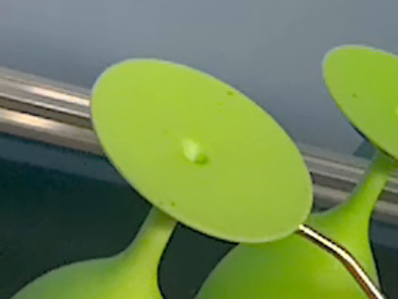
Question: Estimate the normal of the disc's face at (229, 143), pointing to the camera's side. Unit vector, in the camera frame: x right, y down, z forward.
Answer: (0.42, -0.70, -0.57)

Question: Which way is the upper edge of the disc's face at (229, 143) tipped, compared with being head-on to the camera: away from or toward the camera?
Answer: away from the camera

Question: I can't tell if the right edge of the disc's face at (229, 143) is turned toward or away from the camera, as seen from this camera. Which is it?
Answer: away from the camera

